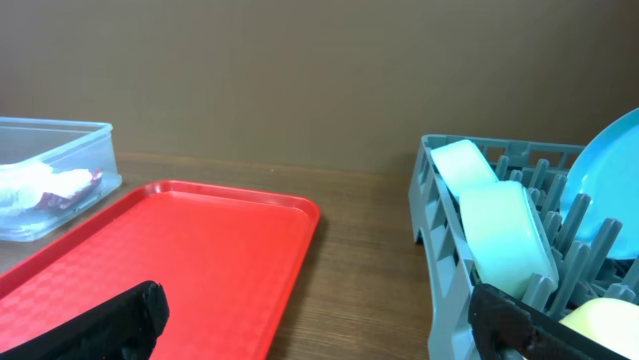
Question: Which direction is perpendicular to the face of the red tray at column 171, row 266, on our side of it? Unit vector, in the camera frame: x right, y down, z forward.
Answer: x=0.02, y=-0.90, z=-0.44

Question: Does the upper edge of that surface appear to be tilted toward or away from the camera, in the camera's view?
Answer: Away.

